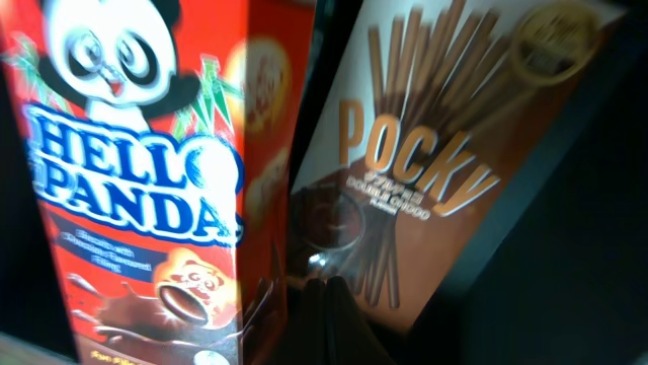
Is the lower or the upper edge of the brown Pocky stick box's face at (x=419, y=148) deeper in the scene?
Lower.
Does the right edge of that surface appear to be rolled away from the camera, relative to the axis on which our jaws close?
No.
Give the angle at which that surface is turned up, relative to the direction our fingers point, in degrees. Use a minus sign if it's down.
3
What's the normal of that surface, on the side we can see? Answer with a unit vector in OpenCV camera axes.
(-0.17, 0.36, -0.92)
